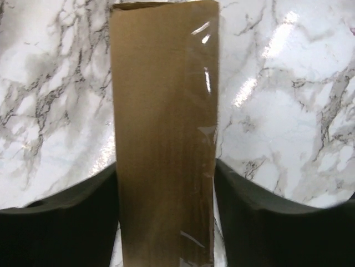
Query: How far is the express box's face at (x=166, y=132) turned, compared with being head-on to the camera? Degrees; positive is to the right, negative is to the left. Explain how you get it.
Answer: Normal (right, down, forward): (-0.08, 0.18, -0.98)
Result: -8
